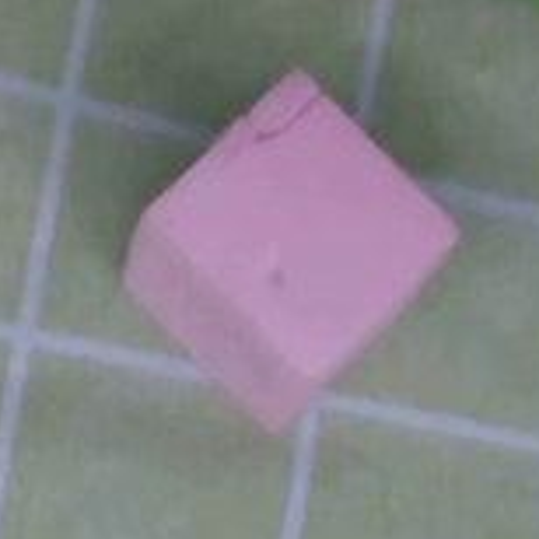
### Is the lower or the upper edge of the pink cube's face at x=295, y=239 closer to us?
Lower

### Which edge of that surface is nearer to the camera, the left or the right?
Left

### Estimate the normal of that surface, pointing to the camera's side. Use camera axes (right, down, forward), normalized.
x=0.14, y=-0.30, z=-0.94

